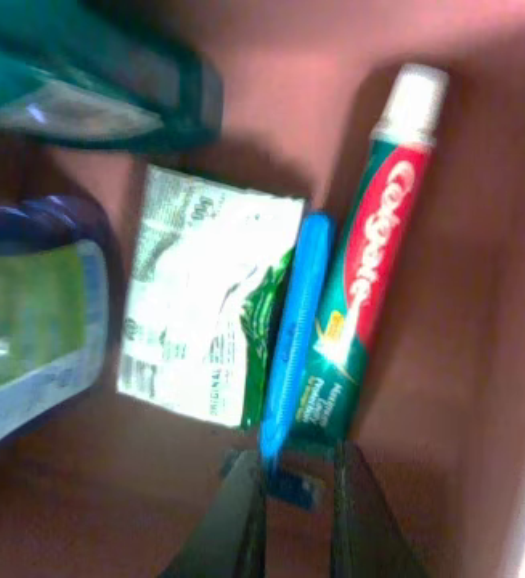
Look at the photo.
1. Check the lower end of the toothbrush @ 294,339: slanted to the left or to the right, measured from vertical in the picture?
To the left
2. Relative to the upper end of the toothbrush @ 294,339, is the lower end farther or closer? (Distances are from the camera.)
Farther
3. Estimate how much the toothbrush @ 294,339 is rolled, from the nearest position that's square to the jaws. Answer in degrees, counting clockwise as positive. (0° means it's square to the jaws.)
11
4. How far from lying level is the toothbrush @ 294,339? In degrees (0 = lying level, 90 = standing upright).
2 degrees
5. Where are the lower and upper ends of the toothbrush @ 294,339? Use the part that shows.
266,470 and 320,213
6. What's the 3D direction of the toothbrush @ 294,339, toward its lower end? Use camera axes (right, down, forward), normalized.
x=-0.18, y=0.96, z=0.23
